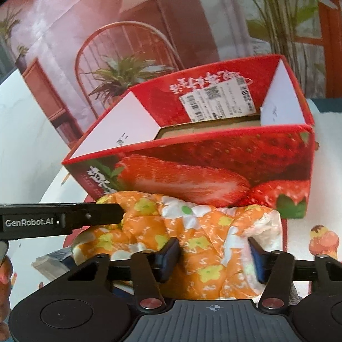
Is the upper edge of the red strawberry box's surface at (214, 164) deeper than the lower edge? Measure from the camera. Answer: No.
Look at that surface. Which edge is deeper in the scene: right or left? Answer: The left edge.
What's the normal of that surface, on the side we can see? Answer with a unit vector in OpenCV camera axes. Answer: [-0.31, 0.72, -0.63]
